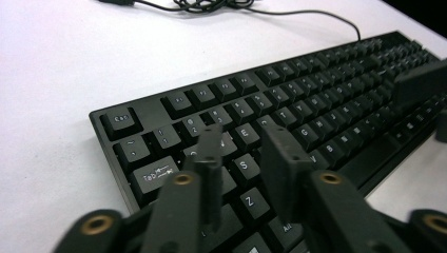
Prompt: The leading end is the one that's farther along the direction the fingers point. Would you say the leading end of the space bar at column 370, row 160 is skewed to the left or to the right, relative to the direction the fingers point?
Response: Right.

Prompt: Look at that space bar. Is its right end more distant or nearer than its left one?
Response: More distant.

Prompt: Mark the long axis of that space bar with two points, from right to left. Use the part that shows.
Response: column 394, row 139 and column 347, row 180

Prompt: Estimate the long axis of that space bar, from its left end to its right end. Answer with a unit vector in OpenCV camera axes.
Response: (0.80, -0.34, 0.50)

